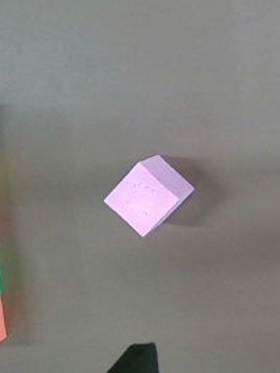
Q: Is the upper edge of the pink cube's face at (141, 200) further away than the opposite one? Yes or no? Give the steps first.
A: Normal (right, down, forward): [-0.39, 0.20, -0.90]
Result: No
